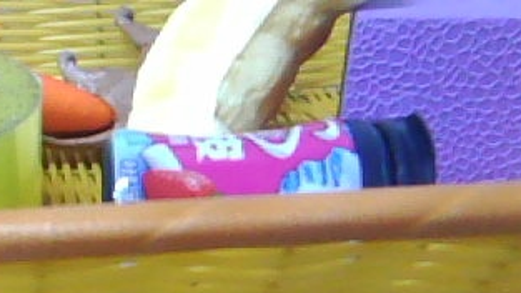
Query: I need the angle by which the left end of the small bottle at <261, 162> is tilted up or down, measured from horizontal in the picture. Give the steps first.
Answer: Ends: left <103, 171>; right <437, 150>
Result: Down by 4 deg
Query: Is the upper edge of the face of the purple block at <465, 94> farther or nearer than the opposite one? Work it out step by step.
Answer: Normal (right, down, forward): [-0.07, 0.33, -0.94]
Result: Nearer
